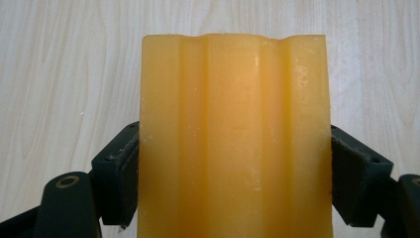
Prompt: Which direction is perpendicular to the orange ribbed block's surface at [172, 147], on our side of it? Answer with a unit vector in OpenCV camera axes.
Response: [-0.01, -0.05, -1.00]

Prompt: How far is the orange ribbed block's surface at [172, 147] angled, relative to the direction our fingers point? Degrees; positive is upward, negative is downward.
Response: 21

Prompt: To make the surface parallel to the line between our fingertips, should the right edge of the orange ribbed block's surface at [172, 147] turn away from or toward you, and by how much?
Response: Turn it away from me by 1 degree

